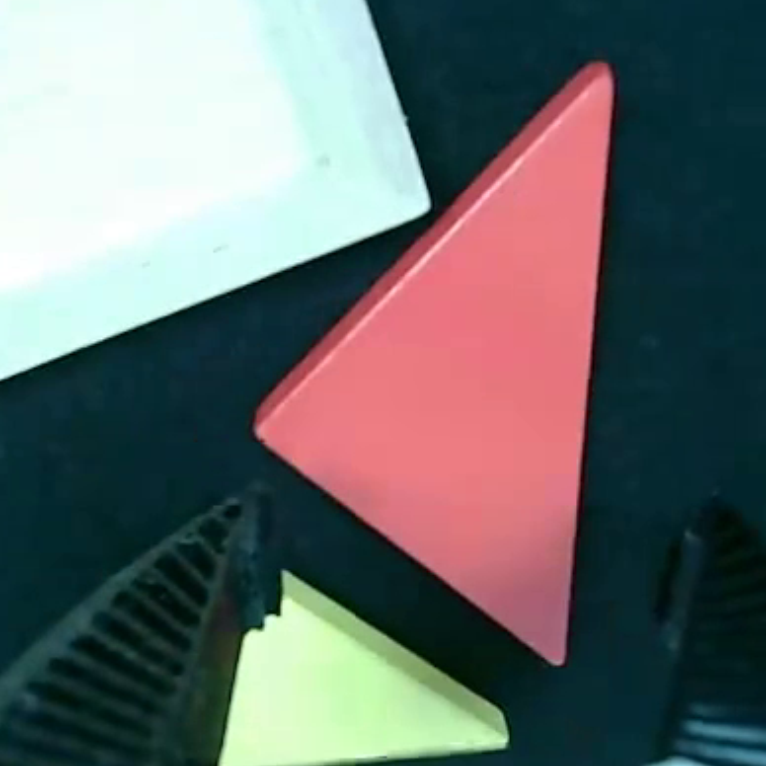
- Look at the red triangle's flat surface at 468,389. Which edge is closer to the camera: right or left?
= left
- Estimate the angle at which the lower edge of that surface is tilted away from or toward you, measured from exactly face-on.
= 27° away
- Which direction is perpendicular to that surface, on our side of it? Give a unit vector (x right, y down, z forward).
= [0.11, 0.44, -0.89]
